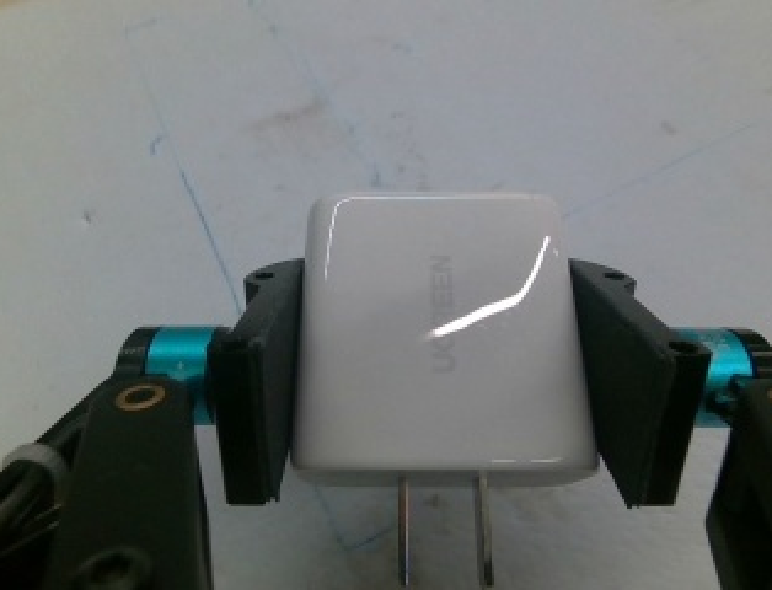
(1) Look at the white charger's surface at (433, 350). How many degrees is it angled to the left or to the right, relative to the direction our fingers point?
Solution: 1° right
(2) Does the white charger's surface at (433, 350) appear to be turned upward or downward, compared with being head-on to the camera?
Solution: up
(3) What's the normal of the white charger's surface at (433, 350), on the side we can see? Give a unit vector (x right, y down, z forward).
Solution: (0.01, -0.43, -0.90)
